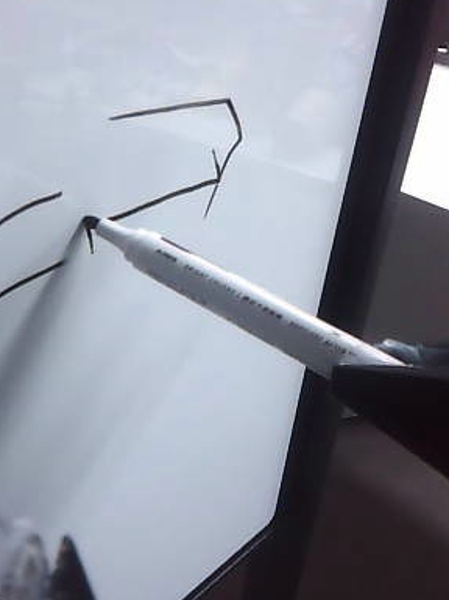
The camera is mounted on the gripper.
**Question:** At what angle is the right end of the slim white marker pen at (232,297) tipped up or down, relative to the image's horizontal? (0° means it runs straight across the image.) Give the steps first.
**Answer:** Ends: right (391,384); left (86,217)
Result: Down by 29 deg

